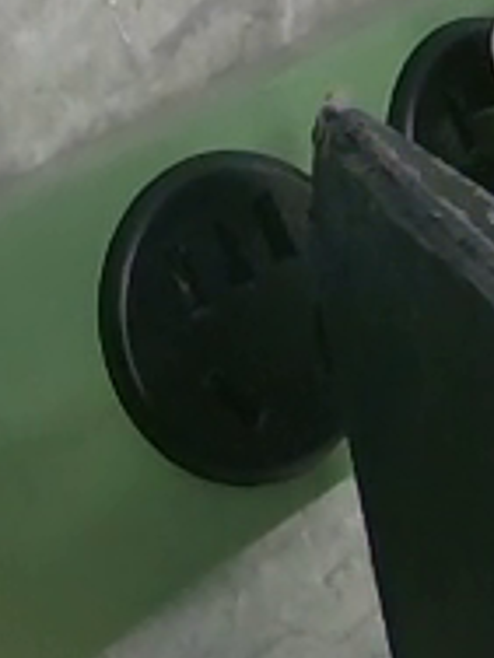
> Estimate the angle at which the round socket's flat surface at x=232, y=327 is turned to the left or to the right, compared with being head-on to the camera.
To the right by 36°
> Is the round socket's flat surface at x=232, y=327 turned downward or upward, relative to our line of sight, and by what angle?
Upward by 2°
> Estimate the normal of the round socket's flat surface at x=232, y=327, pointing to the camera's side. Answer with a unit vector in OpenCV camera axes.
x=0.59, y=-0.03, z=-0.80
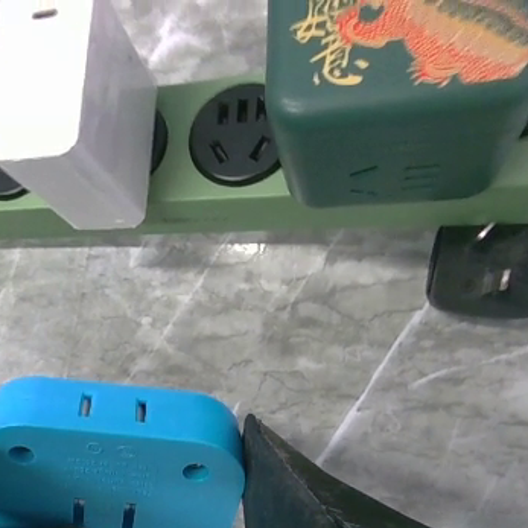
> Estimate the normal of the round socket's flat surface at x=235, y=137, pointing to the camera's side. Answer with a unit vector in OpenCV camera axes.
x=-0.19, y=-0.27, z=-0.94
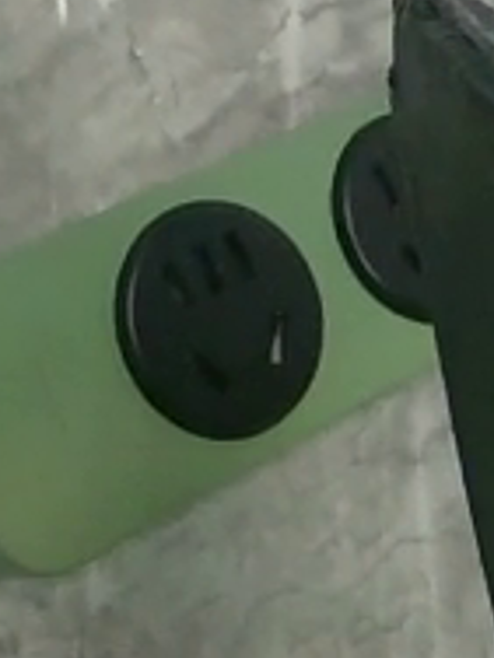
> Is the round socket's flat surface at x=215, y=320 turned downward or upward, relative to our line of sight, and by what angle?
Upward by 8°
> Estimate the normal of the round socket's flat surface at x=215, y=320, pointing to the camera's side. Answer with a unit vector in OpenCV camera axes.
x=0.50, y=-0.11, z=-0.86
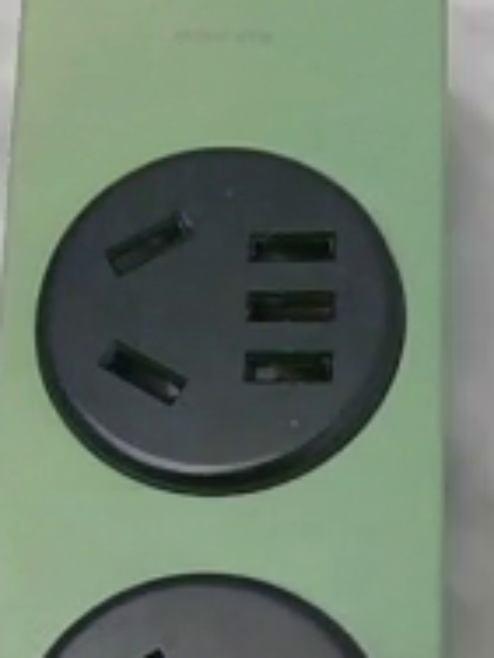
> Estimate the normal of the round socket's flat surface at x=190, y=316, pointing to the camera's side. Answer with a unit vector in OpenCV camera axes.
x=-0.04, y=-0.45, z=-0.89
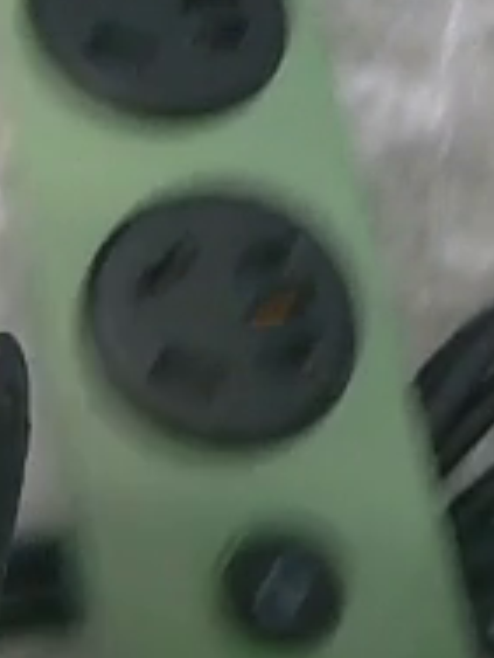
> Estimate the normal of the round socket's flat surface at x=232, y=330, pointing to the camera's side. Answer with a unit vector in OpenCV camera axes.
x=0.18, y=-0.25, z=-0.95
